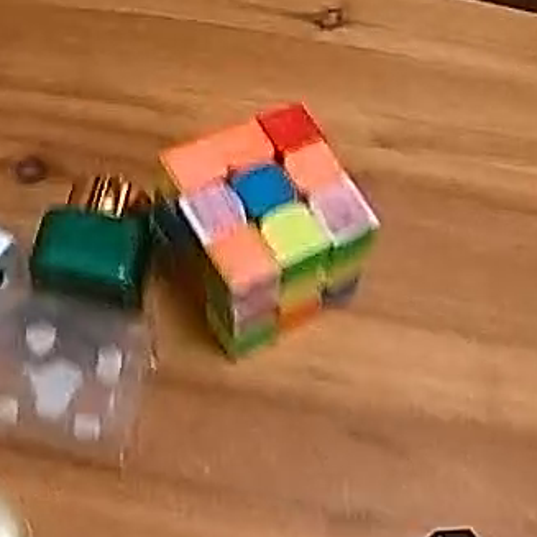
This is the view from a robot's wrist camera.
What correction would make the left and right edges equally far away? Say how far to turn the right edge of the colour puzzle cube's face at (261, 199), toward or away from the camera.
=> turn it toward the camera by 5°
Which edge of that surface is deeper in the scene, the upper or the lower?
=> upper
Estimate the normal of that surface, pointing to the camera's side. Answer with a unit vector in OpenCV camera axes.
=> (0.08, -0.48, -0.87)
